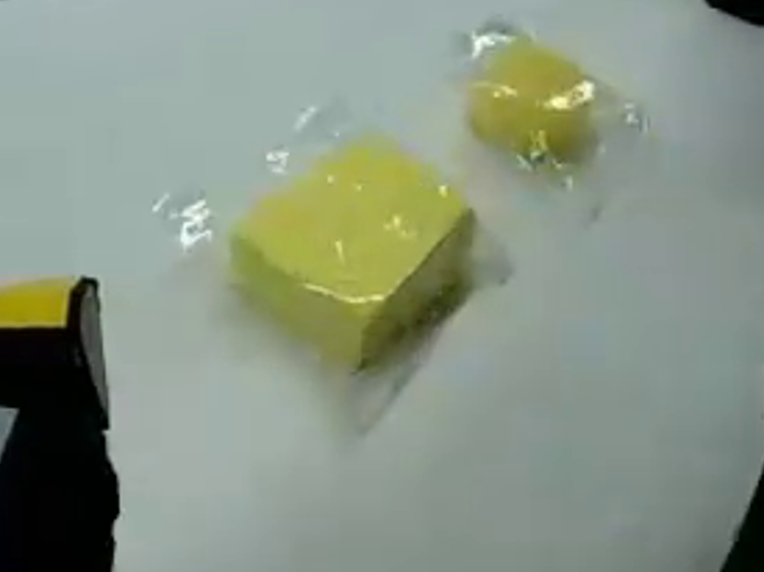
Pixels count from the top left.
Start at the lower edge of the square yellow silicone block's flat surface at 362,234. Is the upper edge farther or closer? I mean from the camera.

farther

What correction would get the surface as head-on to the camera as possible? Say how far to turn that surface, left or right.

turn it left by 7 degrees

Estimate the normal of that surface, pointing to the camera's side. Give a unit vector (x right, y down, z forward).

[0.11, -0.57, -0.82]

